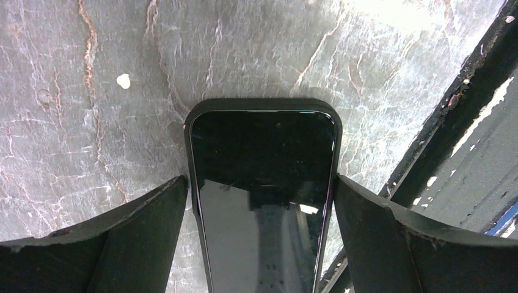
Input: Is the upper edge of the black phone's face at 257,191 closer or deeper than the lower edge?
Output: closer
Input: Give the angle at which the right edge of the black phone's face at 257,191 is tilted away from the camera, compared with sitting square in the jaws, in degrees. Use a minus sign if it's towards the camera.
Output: -1
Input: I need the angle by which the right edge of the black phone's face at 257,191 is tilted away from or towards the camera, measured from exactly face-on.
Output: 2 degrees towards
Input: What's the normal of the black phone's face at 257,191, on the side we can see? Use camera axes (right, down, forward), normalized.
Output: x=-0.02, y=0.47, z=-0.88
